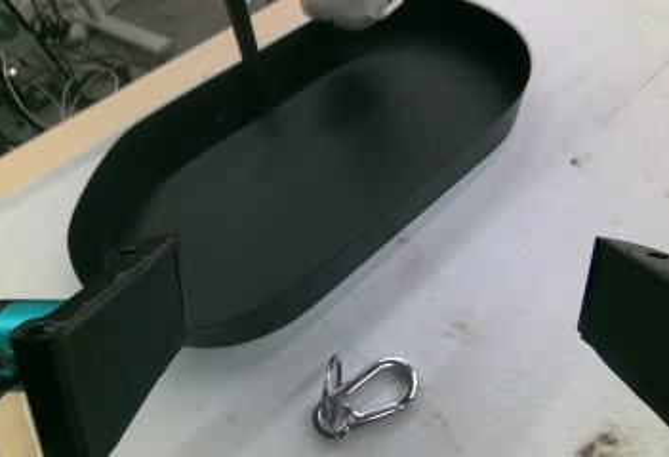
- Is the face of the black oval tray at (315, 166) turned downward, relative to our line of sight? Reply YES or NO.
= NO
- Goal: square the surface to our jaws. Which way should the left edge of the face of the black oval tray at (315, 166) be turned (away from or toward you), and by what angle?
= turn it toward me by 6 degrees
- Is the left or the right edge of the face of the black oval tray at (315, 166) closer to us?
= right
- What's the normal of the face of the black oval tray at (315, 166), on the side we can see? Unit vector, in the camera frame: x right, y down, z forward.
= x=-0.11, y=-0.52, z=-0.84
